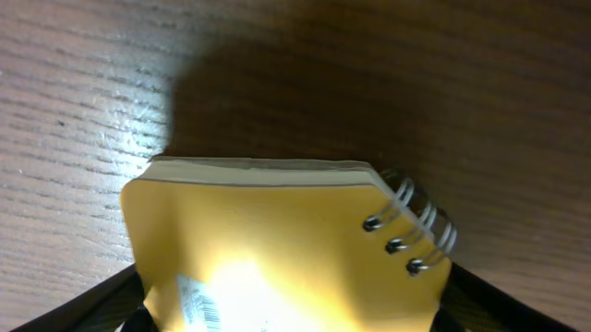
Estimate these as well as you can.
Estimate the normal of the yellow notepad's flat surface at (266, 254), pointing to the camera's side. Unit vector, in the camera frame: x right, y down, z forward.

[-0.01, 0.30, -0.95]

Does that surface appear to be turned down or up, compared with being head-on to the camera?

Down.

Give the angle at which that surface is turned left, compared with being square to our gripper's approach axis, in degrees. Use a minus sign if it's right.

1

